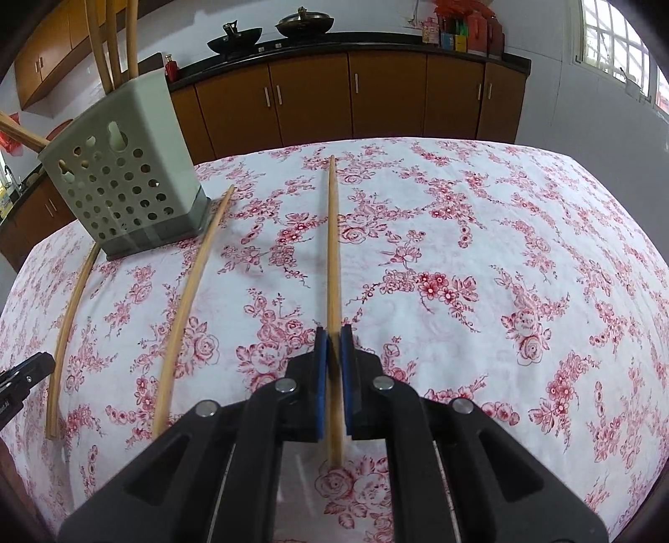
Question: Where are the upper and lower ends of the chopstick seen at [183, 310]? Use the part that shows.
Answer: [232, 185] and [158, 440]

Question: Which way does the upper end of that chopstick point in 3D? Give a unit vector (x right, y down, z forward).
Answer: x=-0.04, y=-0.77, z=0.64

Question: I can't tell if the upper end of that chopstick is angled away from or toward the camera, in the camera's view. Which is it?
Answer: away from the camera

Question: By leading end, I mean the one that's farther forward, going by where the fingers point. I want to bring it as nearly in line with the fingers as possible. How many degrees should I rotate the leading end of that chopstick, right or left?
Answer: turn it 3 degrees right

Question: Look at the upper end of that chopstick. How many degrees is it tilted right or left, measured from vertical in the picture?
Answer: 16 degrees right

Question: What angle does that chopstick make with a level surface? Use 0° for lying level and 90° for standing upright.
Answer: 1 degree

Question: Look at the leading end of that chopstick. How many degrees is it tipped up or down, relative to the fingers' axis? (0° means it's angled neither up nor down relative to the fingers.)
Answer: 36 degrees up

